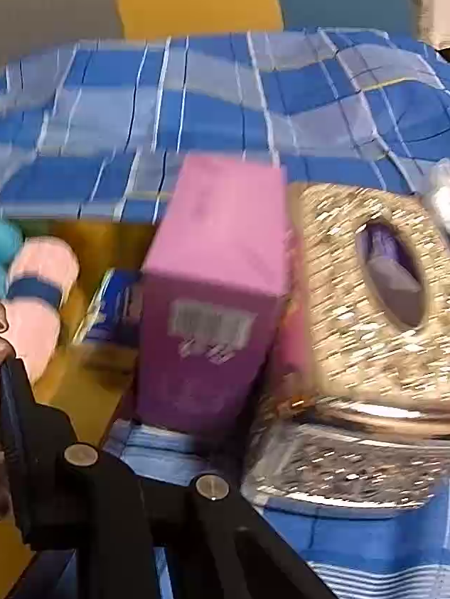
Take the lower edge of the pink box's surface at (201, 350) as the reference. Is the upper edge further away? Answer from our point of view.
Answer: no
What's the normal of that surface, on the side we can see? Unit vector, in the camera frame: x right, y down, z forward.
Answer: [-0.14, 0.68, -0.72]
